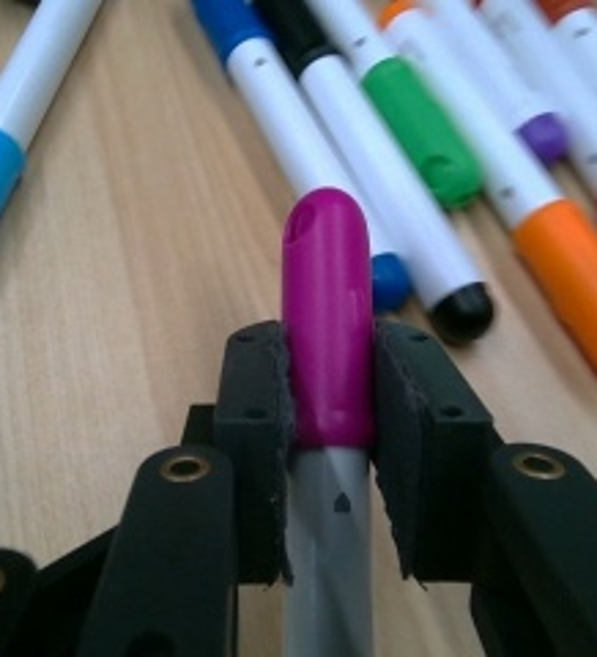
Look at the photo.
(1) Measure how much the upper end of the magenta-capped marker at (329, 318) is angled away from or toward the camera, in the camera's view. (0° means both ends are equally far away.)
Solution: 25 degrees away
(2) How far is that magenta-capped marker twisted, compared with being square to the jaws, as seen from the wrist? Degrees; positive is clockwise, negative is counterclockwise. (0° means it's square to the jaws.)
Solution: -2
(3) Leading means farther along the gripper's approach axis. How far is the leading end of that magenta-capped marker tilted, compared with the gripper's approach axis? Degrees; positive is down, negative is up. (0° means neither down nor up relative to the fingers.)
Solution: -49
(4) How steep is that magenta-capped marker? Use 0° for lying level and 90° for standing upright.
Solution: 5 degrees
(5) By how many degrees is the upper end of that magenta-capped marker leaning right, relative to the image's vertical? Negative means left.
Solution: -3
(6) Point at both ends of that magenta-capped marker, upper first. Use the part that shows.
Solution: (321, 187) and (337, 448)
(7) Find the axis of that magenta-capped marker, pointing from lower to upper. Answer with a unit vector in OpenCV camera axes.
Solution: [-0.03, -0.92, 0.39]
